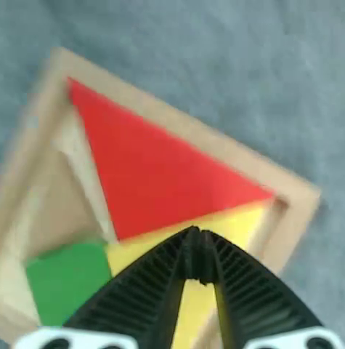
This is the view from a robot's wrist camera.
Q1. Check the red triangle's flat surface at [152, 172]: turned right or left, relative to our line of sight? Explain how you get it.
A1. Normal (right, down, forward): [-0.21, 0.02, -0.98]
Result: left

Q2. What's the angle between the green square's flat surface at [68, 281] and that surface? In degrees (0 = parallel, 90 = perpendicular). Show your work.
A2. Normal (right, down, forward): [-0.21, 0.02, -0.98]
Other normal: [-0.21, 0.02, -0.98]
Result: 0 degrees

